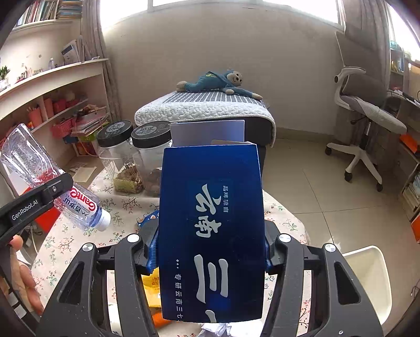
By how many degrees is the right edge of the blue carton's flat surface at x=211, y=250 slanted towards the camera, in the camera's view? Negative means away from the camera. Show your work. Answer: Normal (right, down, forward): x=-0.06, y=-0.36, z=-0.93
Result: 3
